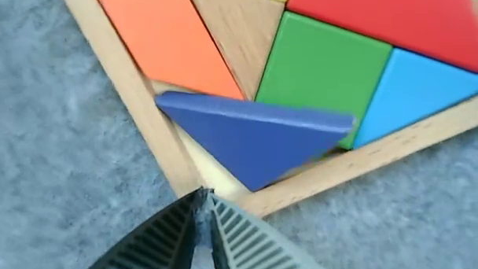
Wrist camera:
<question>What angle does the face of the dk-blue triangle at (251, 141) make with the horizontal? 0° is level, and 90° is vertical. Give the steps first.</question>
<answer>Normal (right, down, forward): (-0.29, 0.51, -0.81)
Up: (-0.07, 0.21, -0.98)
Result: 23 degrees</answer>
